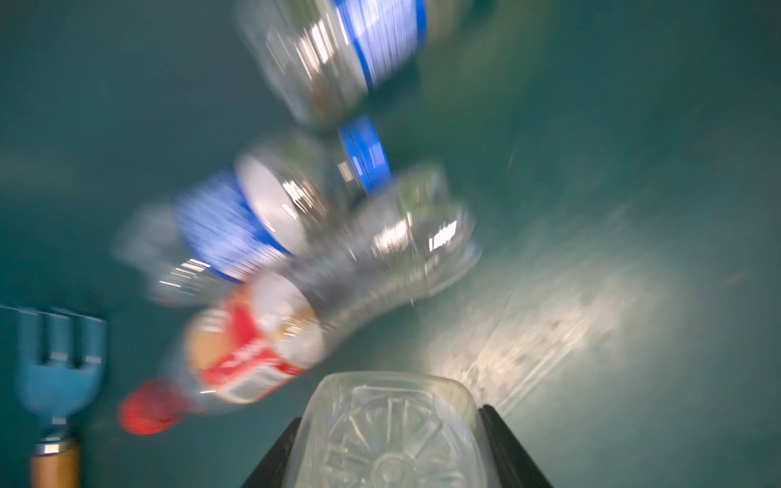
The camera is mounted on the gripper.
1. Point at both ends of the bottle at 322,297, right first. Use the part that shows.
460,199 and 128,434
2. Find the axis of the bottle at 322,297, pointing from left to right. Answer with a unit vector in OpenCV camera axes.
(0.84, -0.55, -0.01)
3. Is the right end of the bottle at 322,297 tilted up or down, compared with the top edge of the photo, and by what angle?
up by 35 degrees
